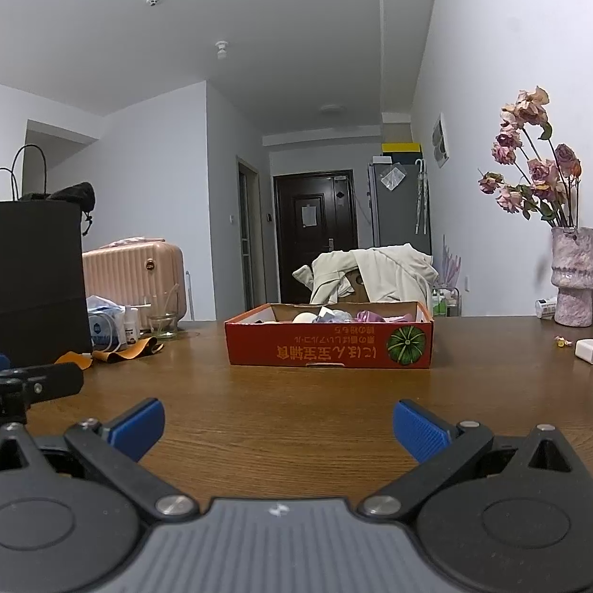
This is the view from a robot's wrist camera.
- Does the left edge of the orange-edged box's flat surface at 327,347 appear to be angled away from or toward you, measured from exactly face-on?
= away from me
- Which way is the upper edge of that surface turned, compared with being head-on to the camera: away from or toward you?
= toward me
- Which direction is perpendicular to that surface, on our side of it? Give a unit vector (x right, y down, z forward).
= [-0.25, 0.18, -0.95]
